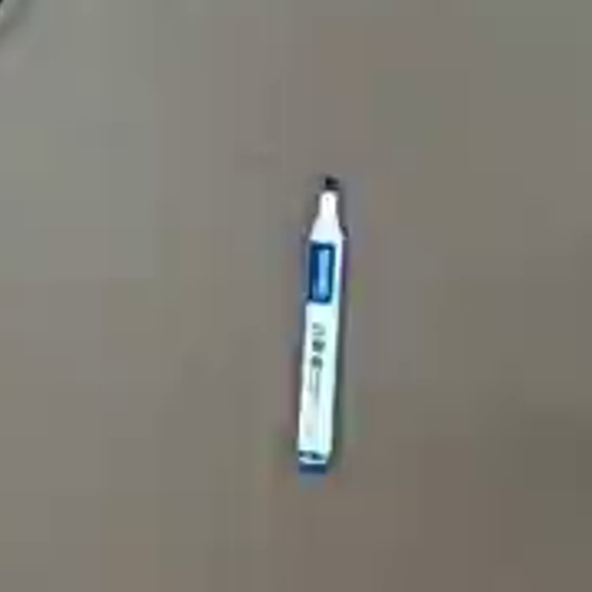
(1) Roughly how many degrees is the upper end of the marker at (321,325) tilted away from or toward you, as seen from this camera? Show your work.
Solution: Ends: upper (330,179); lower (313,471)
Axis, lower to upper (right, down, forward): (0.05, -1.00, -0.07)
Result: 5° toward
